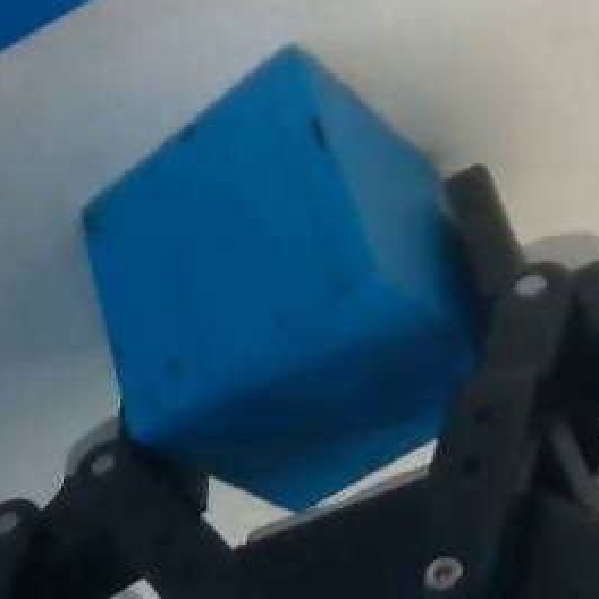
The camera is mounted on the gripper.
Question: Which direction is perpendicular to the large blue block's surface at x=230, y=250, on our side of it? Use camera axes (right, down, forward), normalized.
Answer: (-0.65, -0.35, -0.67)

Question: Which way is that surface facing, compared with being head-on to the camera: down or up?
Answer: up

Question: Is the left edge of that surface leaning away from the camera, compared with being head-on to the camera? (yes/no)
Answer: yes

